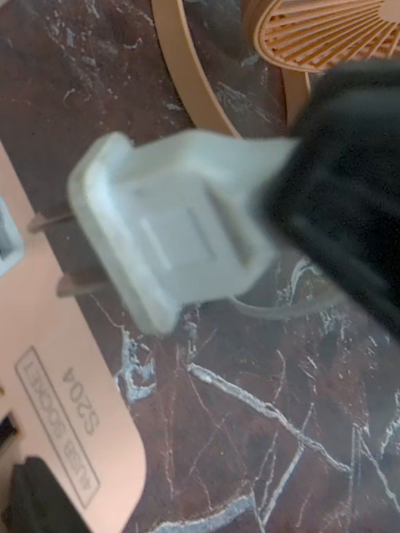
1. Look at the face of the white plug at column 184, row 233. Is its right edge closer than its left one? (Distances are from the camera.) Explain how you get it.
Normal (right, down, forward): [-0.15, 0.57, -0.81]
Result: yes
